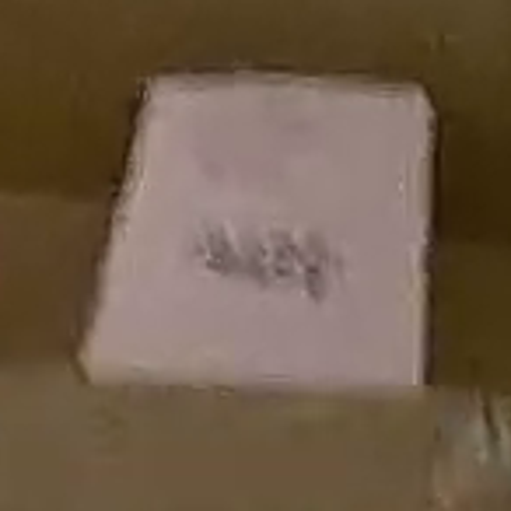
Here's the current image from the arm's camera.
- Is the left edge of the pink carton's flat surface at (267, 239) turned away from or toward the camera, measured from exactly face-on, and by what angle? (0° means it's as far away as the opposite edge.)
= away from the camera by 2 degrees
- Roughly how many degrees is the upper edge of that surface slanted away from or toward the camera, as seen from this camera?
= away from the camera by 61 degrees
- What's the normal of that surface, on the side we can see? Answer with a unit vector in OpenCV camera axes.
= x=-0.02, y=-0.87, z=-0.49
